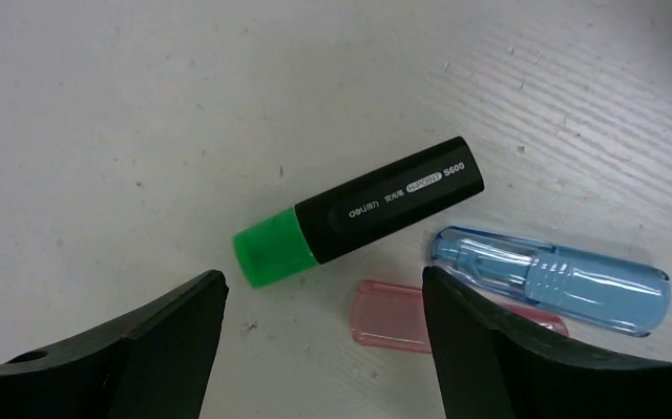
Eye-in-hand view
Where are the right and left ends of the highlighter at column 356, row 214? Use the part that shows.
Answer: column 475, row 161 and column 240, row 266
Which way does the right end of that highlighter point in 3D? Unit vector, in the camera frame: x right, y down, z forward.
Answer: (0.91, -0.41, -0.08)
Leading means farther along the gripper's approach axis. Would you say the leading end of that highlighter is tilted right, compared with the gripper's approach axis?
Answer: yep
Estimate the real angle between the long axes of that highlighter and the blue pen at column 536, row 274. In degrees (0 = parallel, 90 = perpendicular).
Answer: 40°
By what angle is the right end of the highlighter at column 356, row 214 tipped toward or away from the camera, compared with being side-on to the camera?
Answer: 2° toward the camera
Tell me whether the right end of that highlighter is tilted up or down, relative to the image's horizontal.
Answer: up
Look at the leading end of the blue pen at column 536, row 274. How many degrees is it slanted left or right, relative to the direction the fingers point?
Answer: 69° left
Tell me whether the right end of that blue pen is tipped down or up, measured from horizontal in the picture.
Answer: down
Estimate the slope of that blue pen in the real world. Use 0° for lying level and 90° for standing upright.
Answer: 3°
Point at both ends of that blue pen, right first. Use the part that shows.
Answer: column 667, row 312 and column 432, row 245
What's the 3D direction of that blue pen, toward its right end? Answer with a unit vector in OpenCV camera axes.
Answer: (0.94, 0.26, -0.24)
